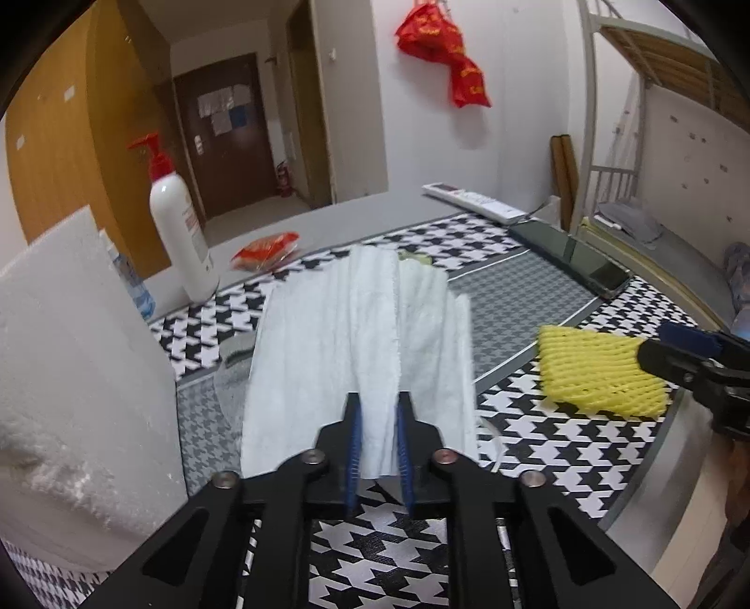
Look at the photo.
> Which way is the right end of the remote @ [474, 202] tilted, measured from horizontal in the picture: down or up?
Down.
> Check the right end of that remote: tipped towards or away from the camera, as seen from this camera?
Towards.
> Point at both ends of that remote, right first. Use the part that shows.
[525, 223] and [422, 185]
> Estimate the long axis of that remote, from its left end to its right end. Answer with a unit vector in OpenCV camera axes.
(0.54, 0.48, -0.69)
